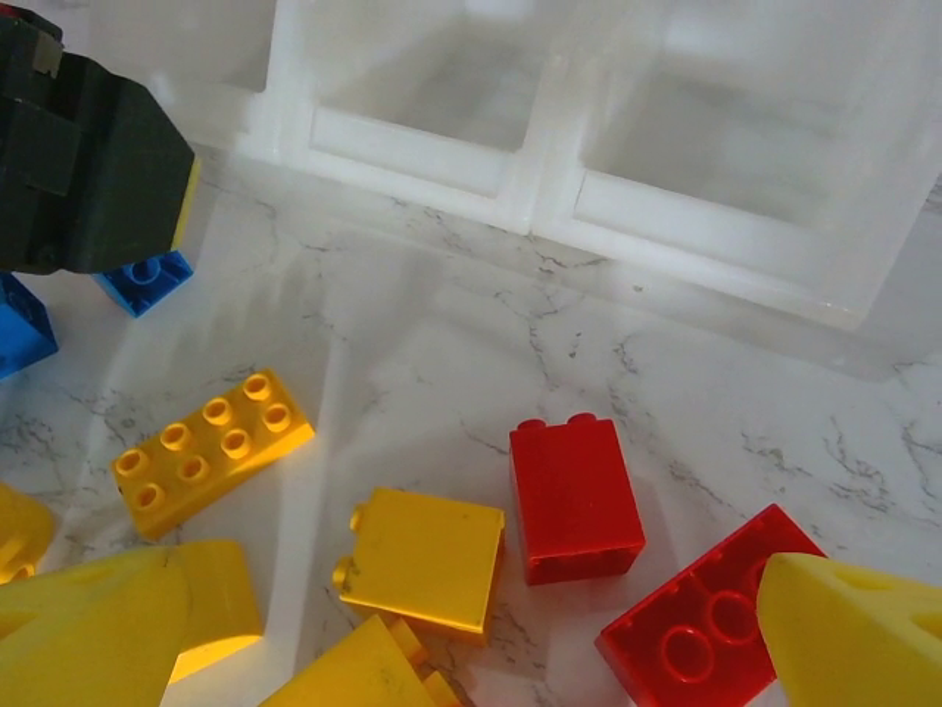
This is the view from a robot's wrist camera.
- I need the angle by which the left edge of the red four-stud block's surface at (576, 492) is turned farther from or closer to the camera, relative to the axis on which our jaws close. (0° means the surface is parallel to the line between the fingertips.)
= 3 deg farther from the camera.
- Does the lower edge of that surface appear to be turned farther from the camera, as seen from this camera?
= No.
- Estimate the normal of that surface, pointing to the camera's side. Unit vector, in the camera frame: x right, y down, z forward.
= (-0.06, -0.57, -0.82)
